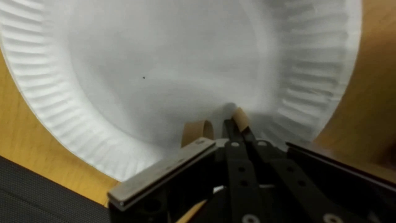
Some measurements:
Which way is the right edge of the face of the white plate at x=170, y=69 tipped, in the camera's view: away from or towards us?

towards

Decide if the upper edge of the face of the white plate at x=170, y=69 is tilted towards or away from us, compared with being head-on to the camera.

towards

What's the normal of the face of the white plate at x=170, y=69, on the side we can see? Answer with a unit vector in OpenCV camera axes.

(-0.13, 0.50, -0.86)

